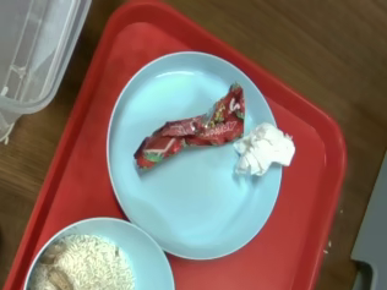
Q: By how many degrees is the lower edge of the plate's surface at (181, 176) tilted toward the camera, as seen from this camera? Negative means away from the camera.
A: 6
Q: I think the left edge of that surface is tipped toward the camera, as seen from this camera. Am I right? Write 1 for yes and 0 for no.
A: 1
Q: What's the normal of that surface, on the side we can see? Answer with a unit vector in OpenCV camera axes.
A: (0.58, -0.16, -0.80)
